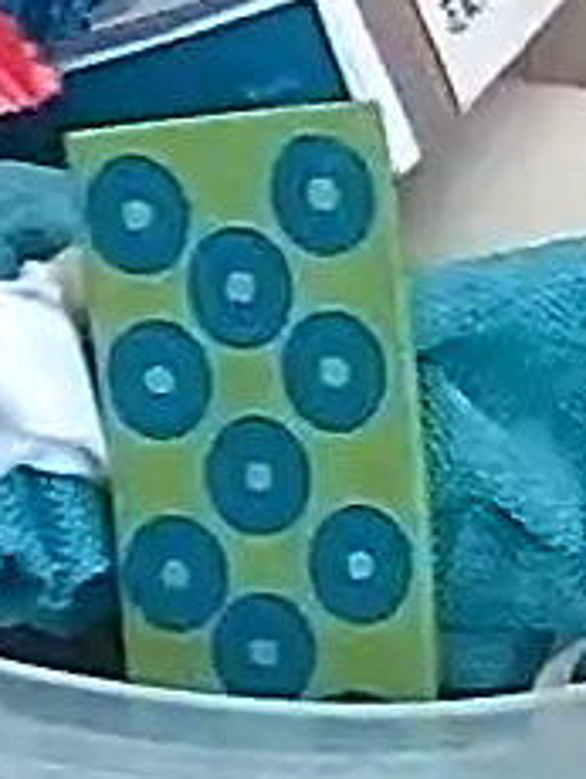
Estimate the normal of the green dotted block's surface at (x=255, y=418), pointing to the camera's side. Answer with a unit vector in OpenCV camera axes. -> (-0.03, 0.12, -0.99)
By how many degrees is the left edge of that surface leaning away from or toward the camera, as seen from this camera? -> Away by 3 degrees.
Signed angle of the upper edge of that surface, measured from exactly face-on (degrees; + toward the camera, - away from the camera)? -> 8
